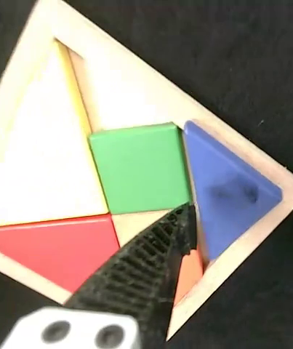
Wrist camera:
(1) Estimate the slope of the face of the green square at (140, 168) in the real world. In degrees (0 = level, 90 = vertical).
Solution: 2 degrees
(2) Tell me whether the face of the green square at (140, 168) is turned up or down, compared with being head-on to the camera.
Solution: Down
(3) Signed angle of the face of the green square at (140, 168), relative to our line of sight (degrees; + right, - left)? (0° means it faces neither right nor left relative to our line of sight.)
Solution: -16
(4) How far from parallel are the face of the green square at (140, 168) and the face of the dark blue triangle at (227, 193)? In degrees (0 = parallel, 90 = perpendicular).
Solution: 4 degrees
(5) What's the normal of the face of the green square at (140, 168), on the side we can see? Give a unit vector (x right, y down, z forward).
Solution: [-0.24, 0.40, -0.88]
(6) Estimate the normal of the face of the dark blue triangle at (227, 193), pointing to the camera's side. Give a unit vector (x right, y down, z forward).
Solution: [-0.29, 0.43, -0.86]
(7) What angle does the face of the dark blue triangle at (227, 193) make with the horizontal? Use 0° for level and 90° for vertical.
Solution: 5 degrees
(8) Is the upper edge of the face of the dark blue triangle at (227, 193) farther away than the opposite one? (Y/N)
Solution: N
